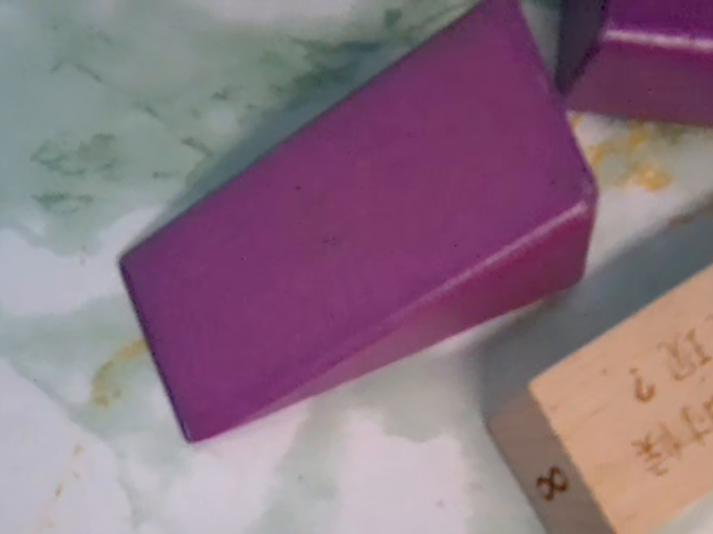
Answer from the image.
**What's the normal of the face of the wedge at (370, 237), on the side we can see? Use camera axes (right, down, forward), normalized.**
[-0.06, -0.30, -0.95]

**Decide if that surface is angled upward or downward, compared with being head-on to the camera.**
Up.

